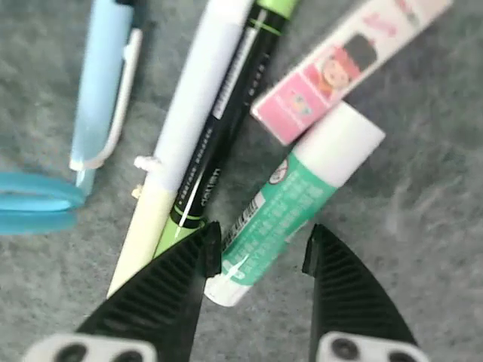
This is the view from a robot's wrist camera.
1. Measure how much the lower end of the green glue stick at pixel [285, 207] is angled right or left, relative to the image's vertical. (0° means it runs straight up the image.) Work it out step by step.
Ends: lower [210, 299]; upper [362, 115]
Result: 40° left
